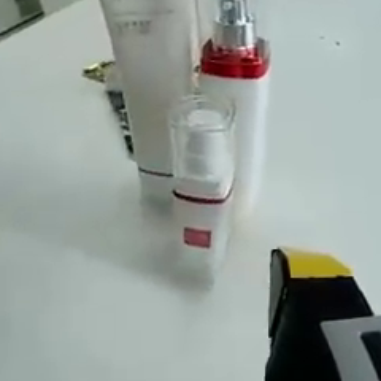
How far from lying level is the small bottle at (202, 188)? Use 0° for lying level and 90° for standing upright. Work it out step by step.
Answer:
Ends: upper (198, 95); lower (200, 280)
Axis, lower to upper (right, down, forward): (-0.04, -0.77, -0.63)
Up: (-0.02, -0.70, -0.71)
Result: 84°.
